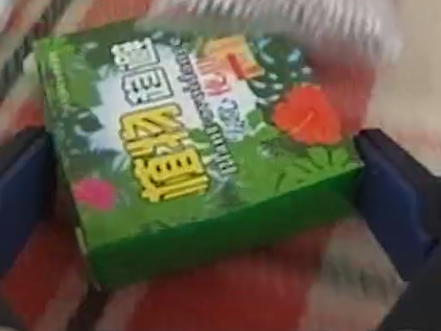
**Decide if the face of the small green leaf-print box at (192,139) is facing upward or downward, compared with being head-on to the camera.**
Upward

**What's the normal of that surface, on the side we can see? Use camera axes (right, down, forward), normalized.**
[0.01, -0.54, -0.84]

